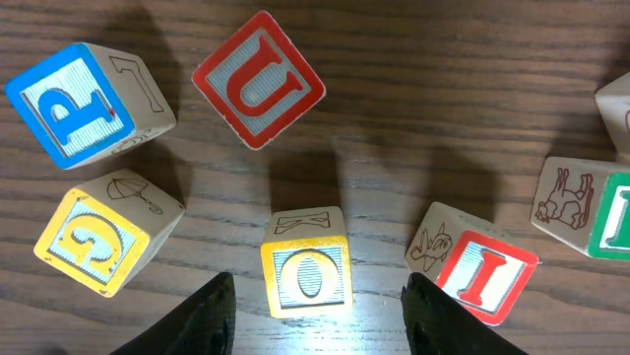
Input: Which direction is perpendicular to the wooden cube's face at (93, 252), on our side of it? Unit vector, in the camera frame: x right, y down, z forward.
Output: (0.00, 0.25, -0.97)
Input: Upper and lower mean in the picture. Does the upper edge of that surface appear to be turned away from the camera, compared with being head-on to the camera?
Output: no
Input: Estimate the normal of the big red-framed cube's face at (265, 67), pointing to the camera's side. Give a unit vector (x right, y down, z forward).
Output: (-0.01, 0.23, -0.97)
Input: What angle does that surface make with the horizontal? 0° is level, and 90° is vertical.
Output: 0 degrees
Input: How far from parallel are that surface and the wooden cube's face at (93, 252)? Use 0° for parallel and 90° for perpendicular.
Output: 1 degree
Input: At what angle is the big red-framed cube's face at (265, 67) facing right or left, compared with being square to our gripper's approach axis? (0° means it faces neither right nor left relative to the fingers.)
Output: 0 degrees
